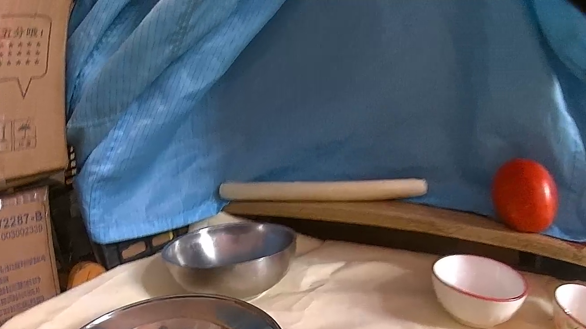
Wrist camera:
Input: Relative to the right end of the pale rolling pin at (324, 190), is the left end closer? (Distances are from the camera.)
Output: no
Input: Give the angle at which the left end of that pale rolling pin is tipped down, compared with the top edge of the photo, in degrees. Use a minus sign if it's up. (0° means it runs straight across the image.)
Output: 1
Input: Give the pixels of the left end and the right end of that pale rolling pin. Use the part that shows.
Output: (220, 196) and (427, 192)
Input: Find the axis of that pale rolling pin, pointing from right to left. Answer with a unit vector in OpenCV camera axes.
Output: [-0.96, 0.07, 0.25]
